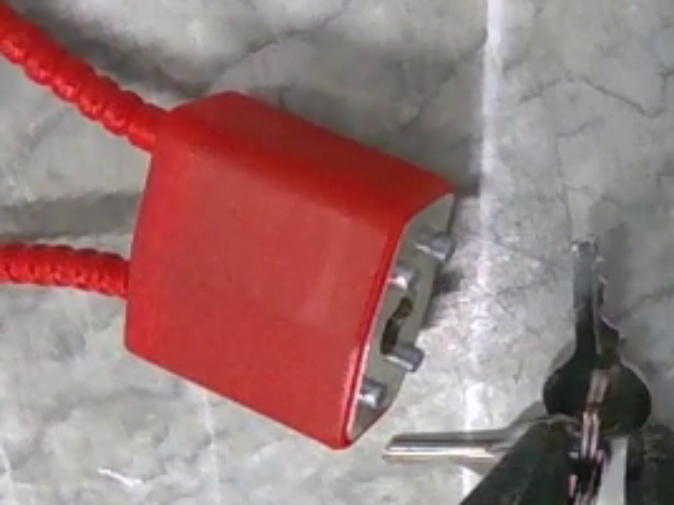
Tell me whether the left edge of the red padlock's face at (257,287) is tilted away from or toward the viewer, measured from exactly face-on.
Away
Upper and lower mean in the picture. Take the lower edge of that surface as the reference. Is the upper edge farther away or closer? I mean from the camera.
Closer
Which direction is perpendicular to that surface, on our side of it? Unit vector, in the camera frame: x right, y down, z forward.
x=-0.47, y=0.28, z=-0.83
